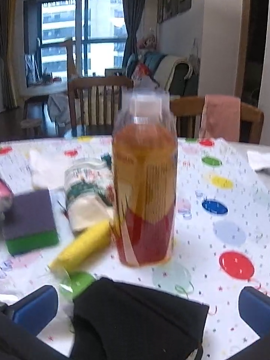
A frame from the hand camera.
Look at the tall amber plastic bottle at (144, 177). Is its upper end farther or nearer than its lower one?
nearer
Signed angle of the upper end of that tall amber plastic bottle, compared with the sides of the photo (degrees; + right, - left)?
0
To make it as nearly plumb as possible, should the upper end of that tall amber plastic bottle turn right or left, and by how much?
turn it right by 1°
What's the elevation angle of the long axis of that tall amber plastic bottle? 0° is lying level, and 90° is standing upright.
82°
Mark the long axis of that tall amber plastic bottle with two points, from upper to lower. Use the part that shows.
(145, 89) and (144, 266)
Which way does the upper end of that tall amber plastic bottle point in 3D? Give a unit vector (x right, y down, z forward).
[-0.01, -0.94, -0.35]
